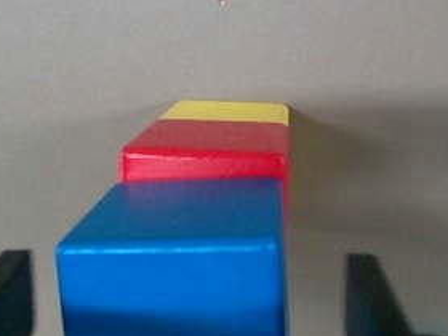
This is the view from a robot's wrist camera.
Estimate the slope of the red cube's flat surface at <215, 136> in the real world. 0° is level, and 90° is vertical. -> 88 deg
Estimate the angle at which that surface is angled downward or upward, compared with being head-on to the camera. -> 79 deg up
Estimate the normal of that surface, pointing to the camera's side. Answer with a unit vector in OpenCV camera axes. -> x=0.01, y=-0.97, z=-0.23
